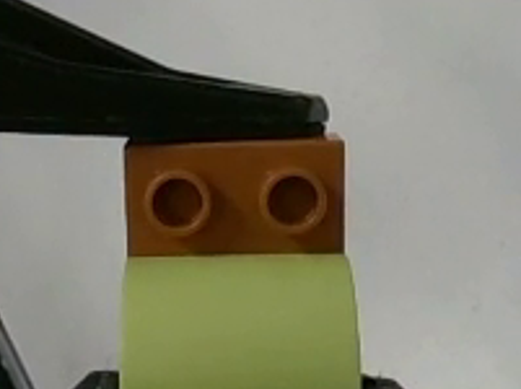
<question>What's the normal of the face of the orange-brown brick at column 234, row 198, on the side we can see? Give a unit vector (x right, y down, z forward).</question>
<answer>x=-0.01, y=0.07, z=-1.00</answer>
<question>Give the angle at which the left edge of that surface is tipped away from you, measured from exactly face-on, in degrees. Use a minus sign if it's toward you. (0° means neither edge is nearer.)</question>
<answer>2</answer>
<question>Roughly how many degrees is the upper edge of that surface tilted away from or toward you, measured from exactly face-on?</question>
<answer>4° toward</answer>
